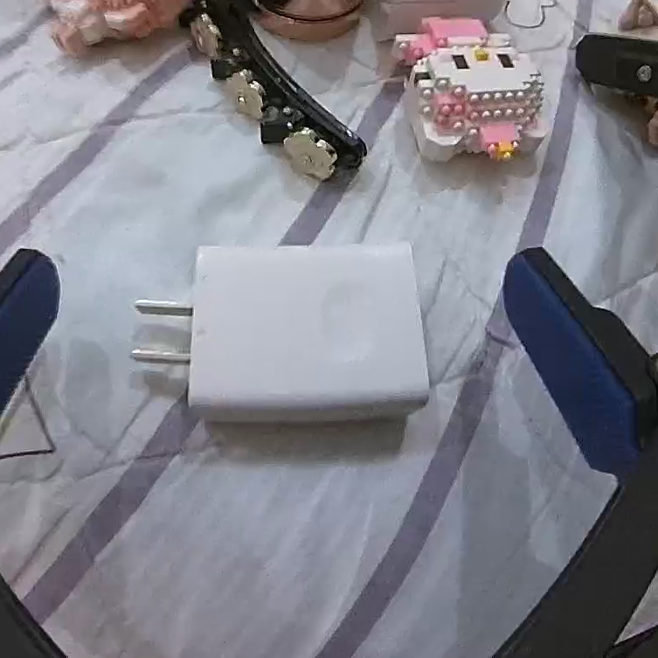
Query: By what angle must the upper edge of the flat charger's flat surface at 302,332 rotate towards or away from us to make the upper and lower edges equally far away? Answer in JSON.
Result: {"turn": "towards", "degrees": 16}
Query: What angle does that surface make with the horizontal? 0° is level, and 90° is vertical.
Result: 1°.
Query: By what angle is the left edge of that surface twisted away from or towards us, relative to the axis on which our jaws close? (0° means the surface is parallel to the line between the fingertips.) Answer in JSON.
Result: {"direction": "none", "degrees": 0}
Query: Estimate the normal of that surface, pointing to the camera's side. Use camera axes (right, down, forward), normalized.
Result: [0.10, -0.29, -0.95]
